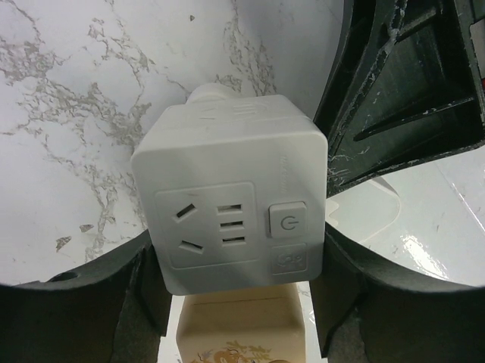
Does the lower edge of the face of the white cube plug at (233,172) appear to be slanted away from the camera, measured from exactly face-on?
Yes
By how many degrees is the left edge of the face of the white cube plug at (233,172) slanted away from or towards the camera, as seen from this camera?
Towards by 3°
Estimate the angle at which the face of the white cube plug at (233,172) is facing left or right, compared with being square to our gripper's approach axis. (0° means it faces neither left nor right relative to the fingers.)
Right by 6°
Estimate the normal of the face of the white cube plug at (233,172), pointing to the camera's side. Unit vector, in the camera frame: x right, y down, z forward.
x=0.08, y=0.38, z=-0.92
